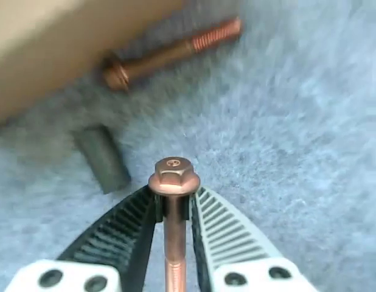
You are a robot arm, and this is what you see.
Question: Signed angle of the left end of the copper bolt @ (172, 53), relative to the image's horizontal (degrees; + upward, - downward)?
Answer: -23

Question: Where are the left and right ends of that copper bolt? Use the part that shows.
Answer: (106, 81) and (241, 24)

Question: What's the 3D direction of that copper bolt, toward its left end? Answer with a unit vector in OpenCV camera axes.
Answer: (-0.92, 0.39, -0.02)

